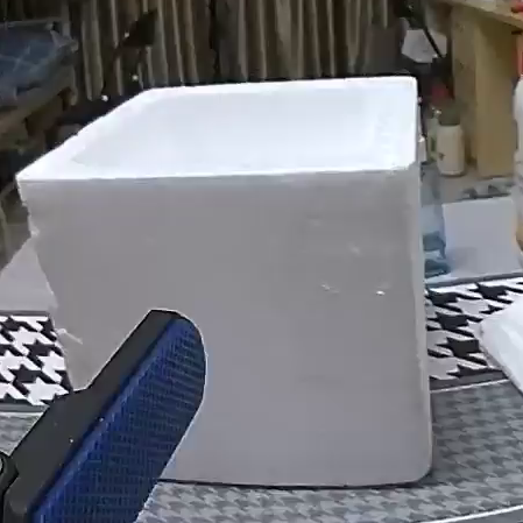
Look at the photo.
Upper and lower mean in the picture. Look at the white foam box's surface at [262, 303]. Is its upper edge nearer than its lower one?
Yes.
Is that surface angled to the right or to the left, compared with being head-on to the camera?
Left.
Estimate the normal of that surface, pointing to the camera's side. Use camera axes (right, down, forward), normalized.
(-0.20, 0.43, -0.88)
